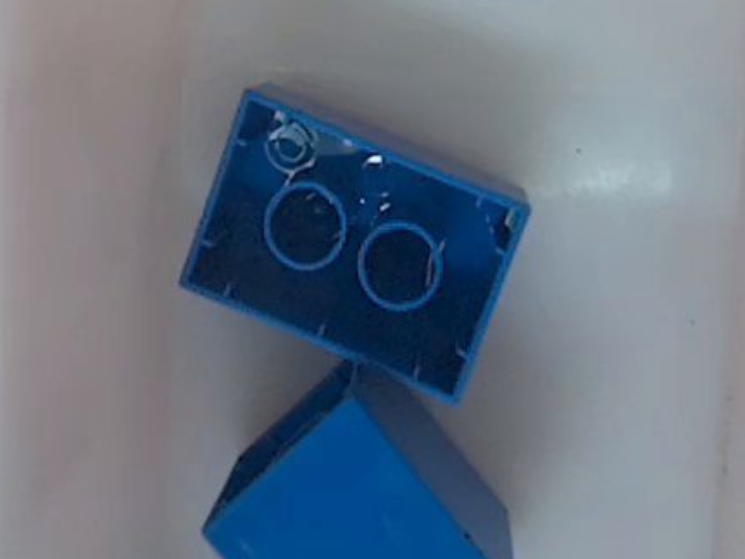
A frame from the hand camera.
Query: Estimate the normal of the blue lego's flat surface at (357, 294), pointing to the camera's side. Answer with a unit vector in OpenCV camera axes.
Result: [-0.06, 0.11, -0.99]
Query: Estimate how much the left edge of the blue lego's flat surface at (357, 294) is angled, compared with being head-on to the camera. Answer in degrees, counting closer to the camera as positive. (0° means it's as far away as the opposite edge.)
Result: -4
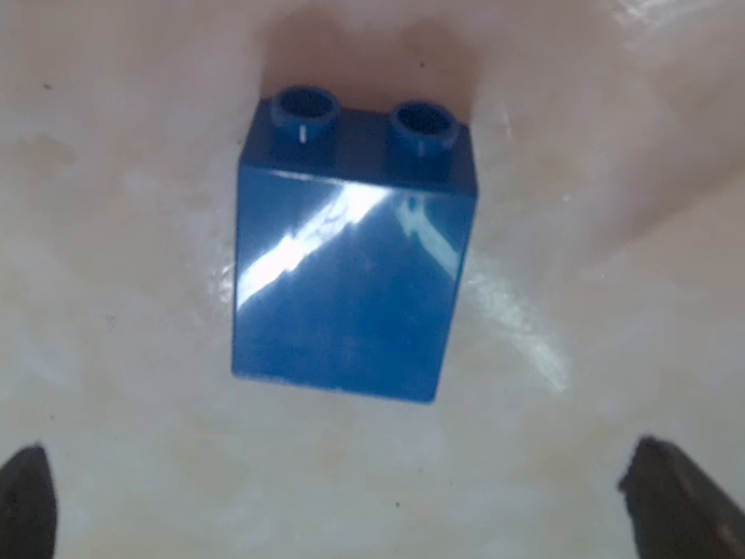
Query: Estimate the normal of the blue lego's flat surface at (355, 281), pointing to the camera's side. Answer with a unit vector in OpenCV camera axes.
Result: [-0.04, 0.68, -0.73]
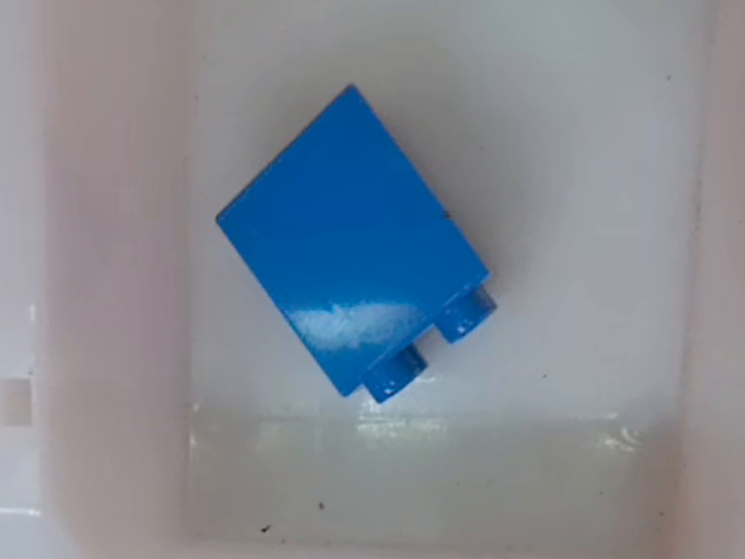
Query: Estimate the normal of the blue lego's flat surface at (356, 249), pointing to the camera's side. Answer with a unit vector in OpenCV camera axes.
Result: [-0.13, -0.03, -0.99]
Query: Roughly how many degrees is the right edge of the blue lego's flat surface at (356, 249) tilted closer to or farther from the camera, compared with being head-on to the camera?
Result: 8° closer to the camera.
